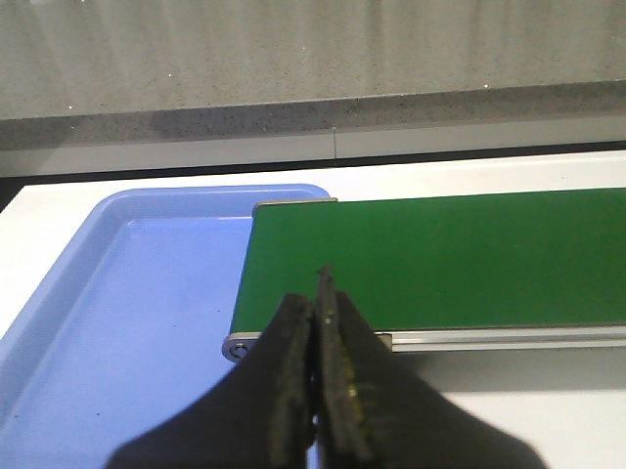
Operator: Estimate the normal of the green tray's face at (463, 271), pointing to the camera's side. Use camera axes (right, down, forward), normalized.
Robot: [-0.09, -0.77, -0.63]
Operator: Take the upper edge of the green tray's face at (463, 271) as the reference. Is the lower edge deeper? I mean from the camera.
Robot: no
